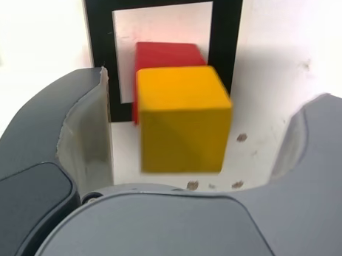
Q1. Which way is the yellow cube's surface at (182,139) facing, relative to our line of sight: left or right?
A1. right

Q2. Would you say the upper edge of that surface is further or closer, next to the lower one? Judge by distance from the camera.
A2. closer

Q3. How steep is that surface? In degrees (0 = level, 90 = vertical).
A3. 3 degrees

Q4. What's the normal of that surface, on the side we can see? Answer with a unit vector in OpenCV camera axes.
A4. x=0.14, y=0.57, z=-0.81

